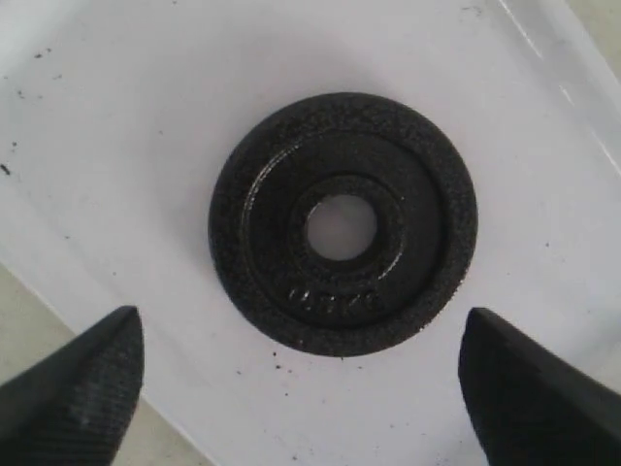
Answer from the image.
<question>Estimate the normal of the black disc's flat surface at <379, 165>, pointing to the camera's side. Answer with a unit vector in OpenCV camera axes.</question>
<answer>(0.06, 0.26, -0.96)</answer>
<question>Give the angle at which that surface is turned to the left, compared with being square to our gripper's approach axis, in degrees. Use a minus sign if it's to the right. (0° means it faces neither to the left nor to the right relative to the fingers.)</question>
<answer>-2</answer>
